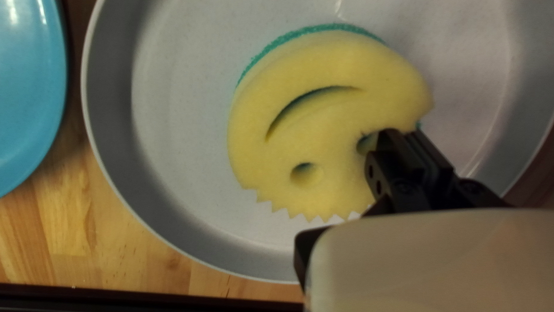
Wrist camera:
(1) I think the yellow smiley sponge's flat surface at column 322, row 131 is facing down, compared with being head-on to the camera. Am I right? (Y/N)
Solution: Y
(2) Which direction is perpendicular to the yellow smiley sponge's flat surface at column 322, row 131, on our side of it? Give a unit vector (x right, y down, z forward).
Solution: [0.03, 0.51, -0.86]
